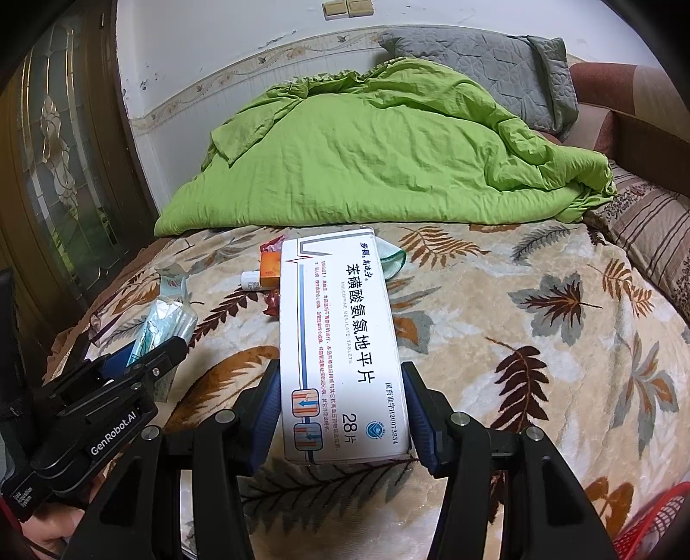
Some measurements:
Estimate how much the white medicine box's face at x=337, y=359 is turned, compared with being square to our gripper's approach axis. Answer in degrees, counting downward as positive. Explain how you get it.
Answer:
Normal (right, down, forward): (-0.15, -0.52, -0.84)
Fingers: (-0.02, -0.19, 0.98)
Result: -43
